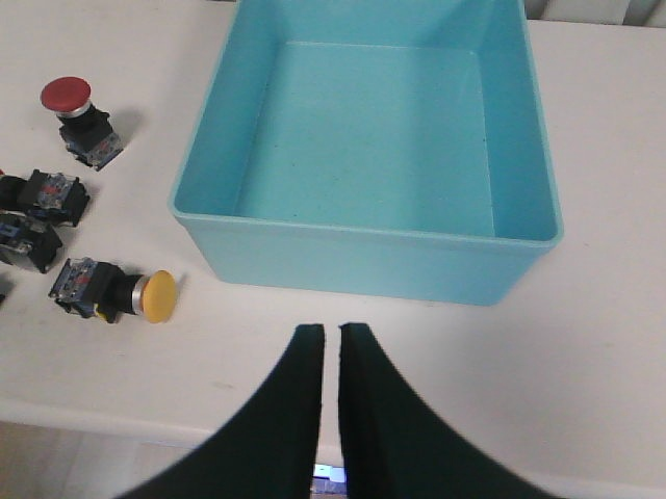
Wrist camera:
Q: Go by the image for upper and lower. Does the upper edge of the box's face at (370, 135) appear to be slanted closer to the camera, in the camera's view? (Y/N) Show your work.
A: Normal (right, down, forward): (0.00, -0.51, -0.86)
Result: N
